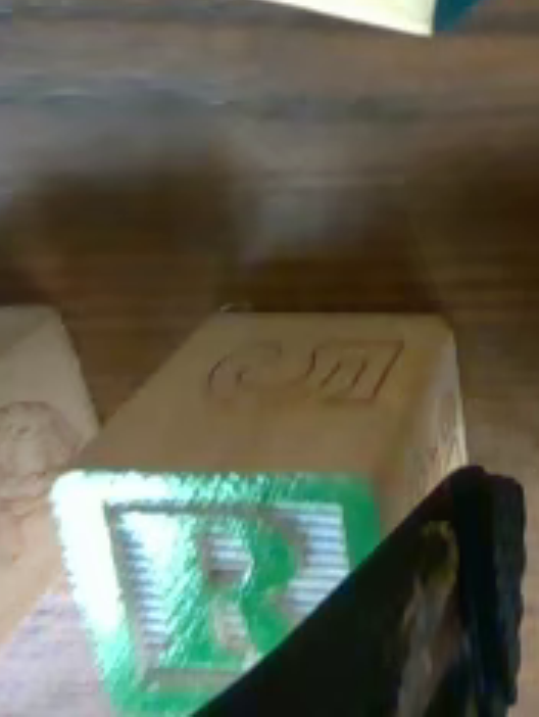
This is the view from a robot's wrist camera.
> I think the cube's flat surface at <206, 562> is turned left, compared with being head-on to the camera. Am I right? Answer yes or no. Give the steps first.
Normal (right, down, forward): (-0.38, 0.47, -0.80)
Result: yes
